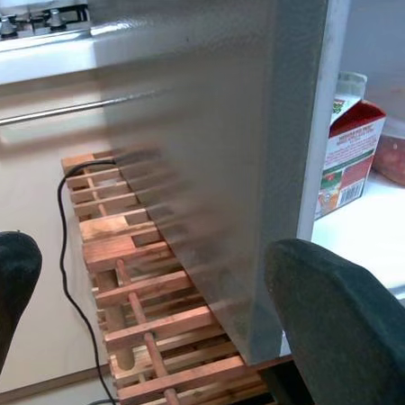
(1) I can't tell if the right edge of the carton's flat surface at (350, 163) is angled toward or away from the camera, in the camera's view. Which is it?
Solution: away from the camera
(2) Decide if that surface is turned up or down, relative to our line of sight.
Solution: down
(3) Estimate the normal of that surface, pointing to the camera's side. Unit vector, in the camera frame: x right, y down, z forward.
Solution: x=0.61, y=0.42, z=-0.67
